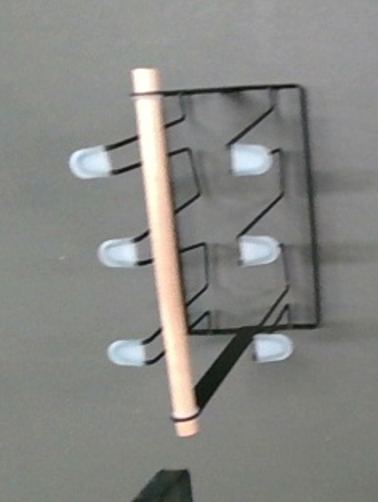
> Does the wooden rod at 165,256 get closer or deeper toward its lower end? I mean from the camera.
Deeper
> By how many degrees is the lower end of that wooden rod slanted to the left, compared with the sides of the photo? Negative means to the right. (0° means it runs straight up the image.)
-7
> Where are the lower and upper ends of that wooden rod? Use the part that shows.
187,436 and 144,69
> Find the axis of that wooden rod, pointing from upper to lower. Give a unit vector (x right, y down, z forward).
(0.09, 0.97, 0.21)
